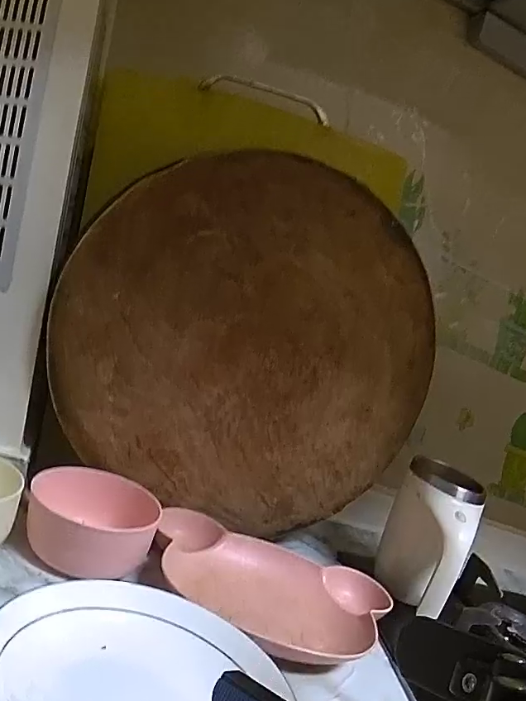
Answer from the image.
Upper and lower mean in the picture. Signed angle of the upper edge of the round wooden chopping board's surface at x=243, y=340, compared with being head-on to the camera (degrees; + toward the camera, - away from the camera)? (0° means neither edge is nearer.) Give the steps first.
Normal (right, down, forward): [0.33, 0.27, -0.91]
Result: 15
